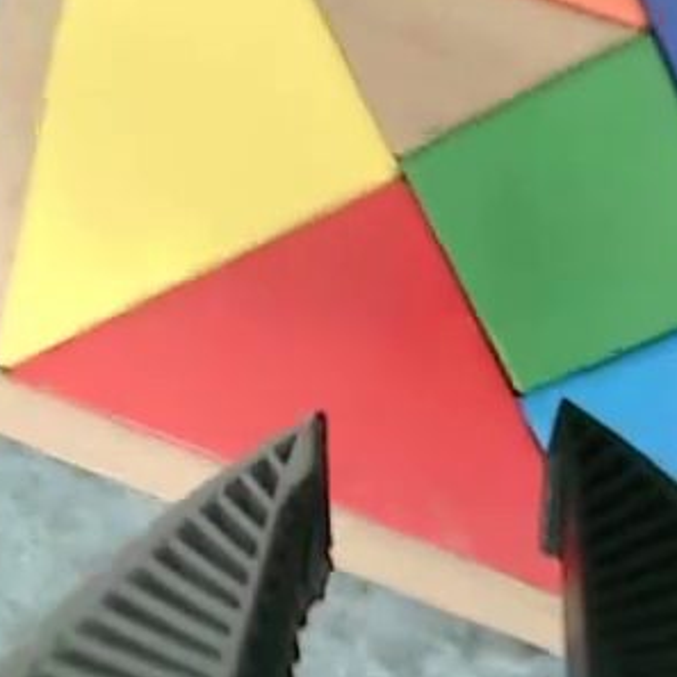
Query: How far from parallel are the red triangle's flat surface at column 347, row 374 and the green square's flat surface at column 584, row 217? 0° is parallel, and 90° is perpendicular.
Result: 3 degrees
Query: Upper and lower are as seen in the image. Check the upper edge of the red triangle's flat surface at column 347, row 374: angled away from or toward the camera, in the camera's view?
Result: Toward
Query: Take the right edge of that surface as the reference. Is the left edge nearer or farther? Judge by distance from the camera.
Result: Farther
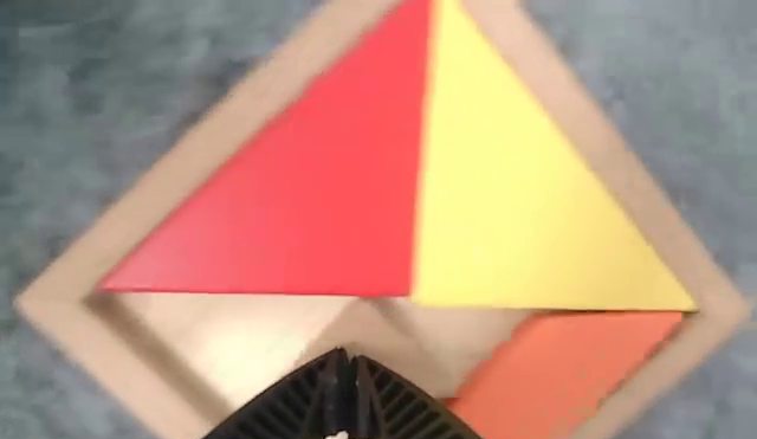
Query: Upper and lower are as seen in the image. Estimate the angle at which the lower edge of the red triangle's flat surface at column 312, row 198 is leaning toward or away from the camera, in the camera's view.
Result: 0 degrees
